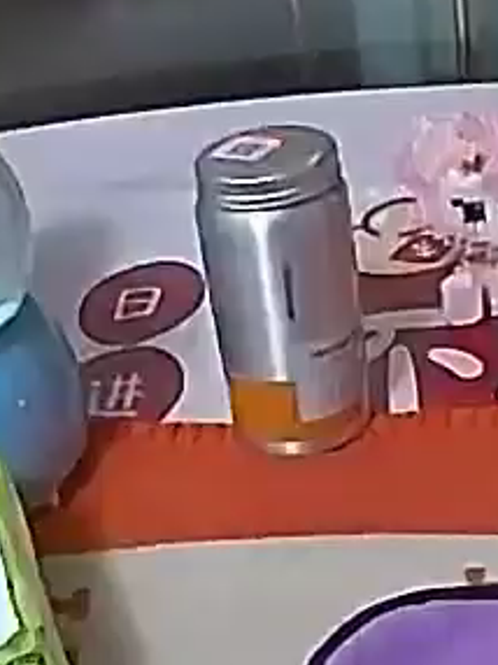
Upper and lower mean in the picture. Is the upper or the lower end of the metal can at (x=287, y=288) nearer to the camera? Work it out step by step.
Ends: upper (x=270, y=125); lower (x=305, y=451)
Axis, lower to upper (right, down, forward): (-0.12, -0.90, -0.43)
Result: upper
